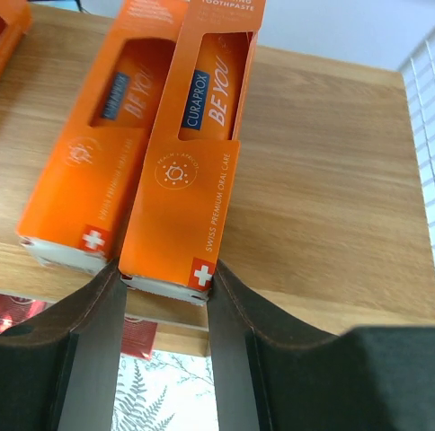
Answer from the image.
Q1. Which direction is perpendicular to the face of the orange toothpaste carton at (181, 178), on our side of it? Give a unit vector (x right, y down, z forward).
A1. (0.13, -0.35, -0.93)

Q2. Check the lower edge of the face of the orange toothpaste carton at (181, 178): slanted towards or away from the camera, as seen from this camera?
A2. towards

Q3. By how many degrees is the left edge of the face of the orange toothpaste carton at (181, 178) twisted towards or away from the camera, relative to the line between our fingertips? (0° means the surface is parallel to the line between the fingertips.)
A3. towards by 1 degree

